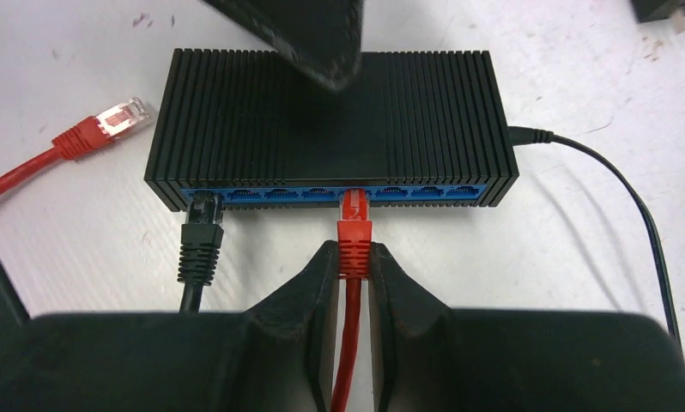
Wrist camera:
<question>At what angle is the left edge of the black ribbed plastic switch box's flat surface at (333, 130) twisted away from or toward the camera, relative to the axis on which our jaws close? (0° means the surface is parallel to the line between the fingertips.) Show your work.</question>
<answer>Normal (right, down, forward): (0.00, -0.36, -0.93)
Line between the fingertips: (1.00, 0.00, -0.04)
Result: 2° toward the camera</answer>
